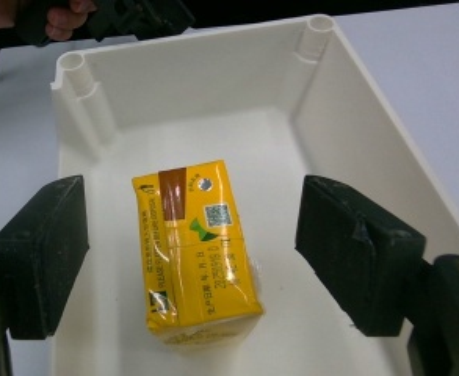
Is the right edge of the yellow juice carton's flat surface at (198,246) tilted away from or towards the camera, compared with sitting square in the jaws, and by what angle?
towards by 7°
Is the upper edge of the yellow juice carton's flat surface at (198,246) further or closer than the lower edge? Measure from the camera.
further
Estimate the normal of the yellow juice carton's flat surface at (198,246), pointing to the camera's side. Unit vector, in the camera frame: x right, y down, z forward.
x=0.03, y=-0.48, z=-0.88
